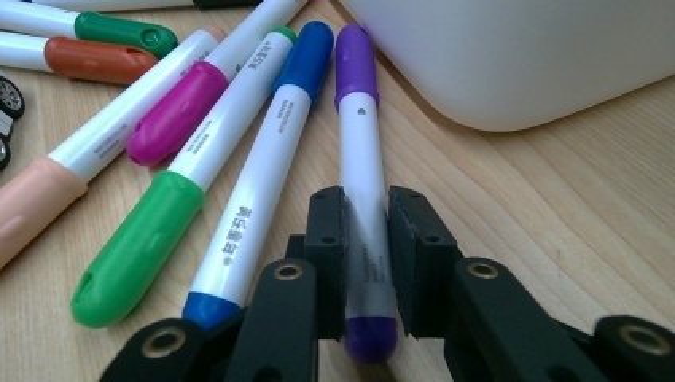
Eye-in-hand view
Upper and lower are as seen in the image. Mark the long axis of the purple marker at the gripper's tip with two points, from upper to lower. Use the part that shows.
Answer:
(351,25) and (374,362)
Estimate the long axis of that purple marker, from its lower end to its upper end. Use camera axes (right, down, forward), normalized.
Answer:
(-0.02, -0.86, 0.51)
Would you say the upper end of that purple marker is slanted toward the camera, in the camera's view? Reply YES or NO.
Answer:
NO
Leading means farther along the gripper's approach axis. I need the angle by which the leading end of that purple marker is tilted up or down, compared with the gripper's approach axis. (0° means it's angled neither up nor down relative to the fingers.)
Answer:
Up by 41 degrees
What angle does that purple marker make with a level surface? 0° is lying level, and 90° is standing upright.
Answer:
2 degrees
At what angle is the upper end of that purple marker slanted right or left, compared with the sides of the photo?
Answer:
Left by 4 degrees
